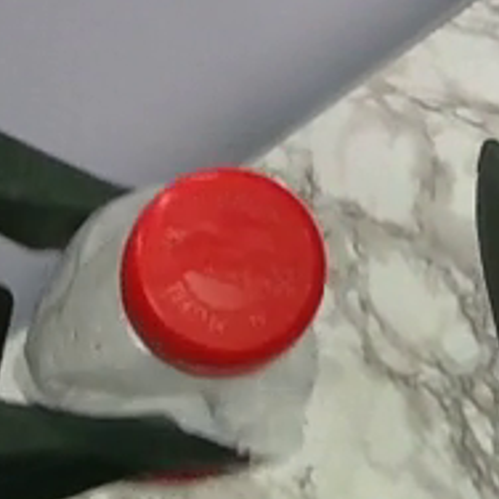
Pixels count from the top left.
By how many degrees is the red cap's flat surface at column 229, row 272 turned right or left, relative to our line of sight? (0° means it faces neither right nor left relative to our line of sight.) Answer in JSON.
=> {"direction": "left", "degrees": 2}
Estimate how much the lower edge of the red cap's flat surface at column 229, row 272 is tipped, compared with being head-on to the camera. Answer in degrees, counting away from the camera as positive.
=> -17
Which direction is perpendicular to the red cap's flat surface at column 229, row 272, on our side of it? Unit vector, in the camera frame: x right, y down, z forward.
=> x=-0.01, y=-0.31, z=-0.95
